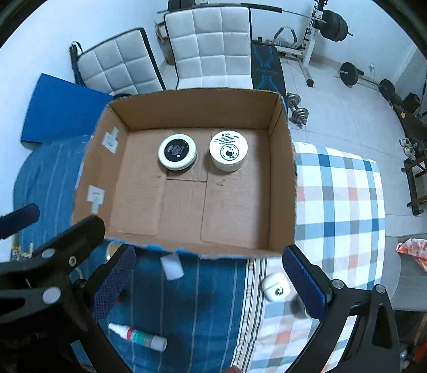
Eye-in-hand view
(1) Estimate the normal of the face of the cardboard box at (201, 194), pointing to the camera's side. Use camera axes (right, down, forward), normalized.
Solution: [-0.08, -0.27, -0.96]
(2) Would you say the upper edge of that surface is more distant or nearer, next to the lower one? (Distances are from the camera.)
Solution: More distant
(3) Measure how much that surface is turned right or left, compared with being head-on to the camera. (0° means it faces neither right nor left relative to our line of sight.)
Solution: Left by 9°
